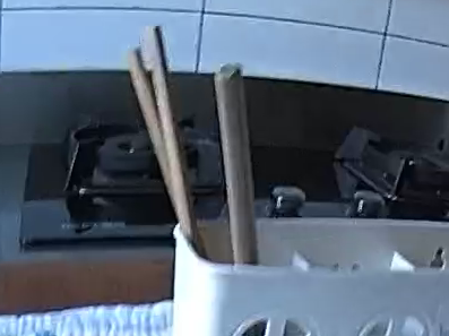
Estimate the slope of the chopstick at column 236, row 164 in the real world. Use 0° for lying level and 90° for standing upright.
65°
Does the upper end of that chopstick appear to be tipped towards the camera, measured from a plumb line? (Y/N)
Y
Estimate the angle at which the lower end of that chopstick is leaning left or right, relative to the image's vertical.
right by 5°
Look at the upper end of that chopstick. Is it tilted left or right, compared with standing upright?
left
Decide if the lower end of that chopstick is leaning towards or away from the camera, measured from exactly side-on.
away
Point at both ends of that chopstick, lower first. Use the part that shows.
column 245, row 264 and column 228, row 64
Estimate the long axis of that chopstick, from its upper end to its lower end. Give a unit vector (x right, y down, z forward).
x=0.08, y=0.79, z=0.61
